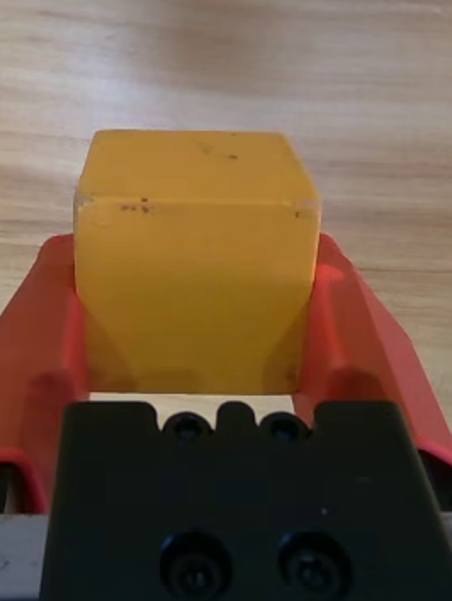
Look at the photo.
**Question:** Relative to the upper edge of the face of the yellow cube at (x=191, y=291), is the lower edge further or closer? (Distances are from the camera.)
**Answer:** further

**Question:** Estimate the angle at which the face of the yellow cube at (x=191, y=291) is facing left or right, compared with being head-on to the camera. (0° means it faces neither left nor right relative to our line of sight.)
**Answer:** right by 2°

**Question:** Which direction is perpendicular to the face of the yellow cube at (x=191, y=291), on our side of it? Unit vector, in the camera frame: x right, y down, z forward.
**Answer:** (0.08, 0.51, -0.86)

